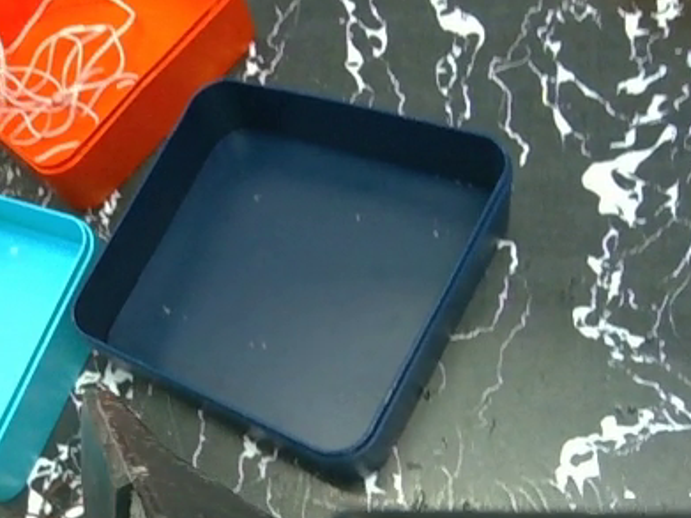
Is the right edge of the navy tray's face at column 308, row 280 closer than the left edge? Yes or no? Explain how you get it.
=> Normal (right, down, forward): [-0.13, -0.42, -0.90]
Result: yes
